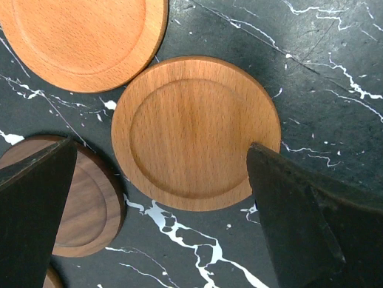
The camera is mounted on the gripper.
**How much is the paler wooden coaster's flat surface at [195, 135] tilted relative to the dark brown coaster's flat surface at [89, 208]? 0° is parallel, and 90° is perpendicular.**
2°.

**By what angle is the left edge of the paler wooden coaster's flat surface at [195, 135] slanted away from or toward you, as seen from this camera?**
Away by 5°.

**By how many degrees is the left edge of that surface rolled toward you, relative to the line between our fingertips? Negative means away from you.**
-9

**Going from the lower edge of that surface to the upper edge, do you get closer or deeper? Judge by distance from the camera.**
Closer.

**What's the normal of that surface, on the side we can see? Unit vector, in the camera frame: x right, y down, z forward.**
x=-0.09, y=0.46, z=-0.89

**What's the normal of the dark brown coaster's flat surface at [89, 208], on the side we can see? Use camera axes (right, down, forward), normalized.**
x=-0.11, y=0.42, z=-0.90

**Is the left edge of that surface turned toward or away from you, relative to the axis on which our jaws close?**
Away.

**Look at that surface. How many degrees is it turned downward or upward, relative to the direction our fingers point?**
Up by 31°.

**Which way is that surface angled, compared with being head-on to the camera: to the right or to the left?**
Left.

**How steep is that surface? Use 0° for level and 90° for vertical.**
2°.

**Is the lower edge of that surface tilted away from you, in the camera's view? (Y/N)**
Y

